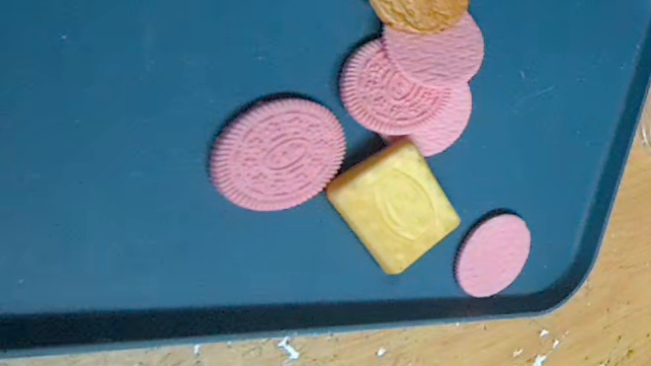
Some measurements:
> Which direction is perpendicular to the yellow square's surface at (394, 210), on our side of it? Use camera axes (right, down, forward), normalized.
x=0.50, y=0.31, z=-0.81
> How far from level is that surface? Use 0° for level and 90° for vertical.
6°
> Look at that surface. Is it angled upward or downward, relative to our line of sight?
Down
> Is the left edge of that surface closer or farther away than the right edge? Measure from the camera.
Closer
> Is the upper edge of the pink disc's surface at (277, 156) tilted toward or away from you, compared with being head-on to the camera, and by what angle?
Toward by 14°
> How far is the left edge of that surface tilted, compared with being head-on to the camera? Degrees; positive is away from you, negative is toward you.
-31
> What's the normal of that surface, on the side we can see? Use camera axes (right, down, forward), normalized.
x=0.53, y=0.22, z=-0.82
